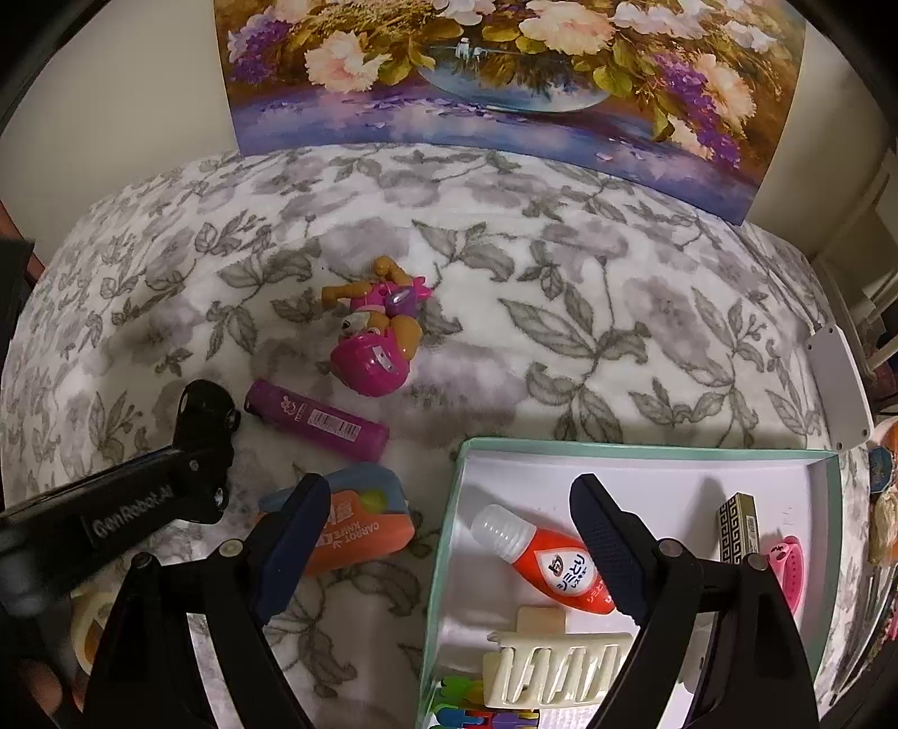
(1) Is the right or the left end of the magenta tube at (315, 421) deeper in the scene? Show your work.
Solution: Ends: right (384, 449); left (247, 391)
Axis, left to right (right, down, forward): [0.94, 0.30, -0.13]
Result: left
